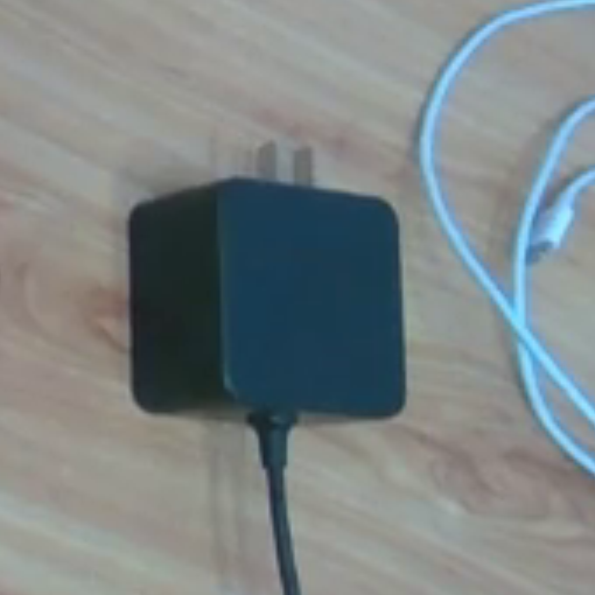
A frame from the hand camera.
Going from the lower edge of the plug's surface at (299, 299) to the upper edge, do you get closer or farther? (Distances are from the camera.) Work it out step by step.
Normal (right, down, forward): x=0.76, y=-0.15, z=-0.63
Result: Farther.

